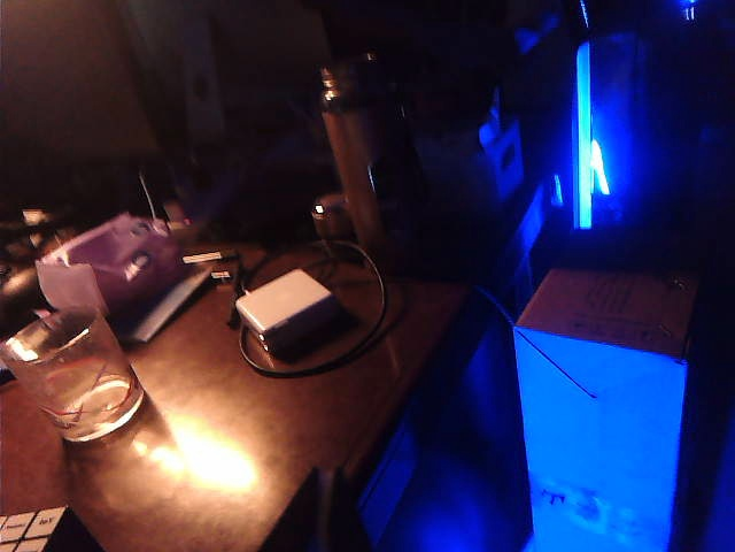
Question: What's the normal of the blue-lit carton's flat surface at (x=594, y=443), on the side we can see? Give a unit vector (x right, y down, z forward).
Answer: [-0.56, 0.51, -0.65]

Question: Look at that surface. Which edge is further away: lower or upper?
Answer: the lower edge

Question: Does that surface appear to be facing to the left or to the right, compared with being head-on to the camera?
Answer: left

